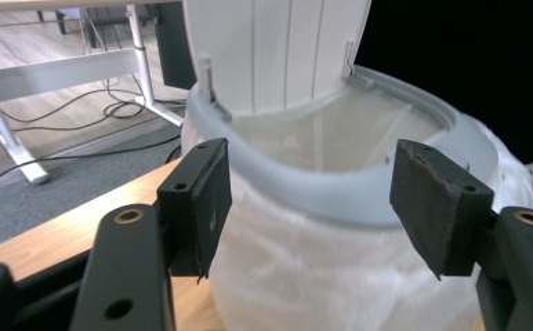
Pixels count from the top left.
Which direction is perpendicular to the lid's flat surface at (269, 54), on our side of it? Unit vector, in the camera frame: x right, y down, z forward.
x=0.55, y=0.50, z=-0.67
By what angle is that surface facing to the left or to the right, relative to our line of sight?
35° right
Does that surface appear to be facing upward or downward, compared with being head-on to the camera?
down
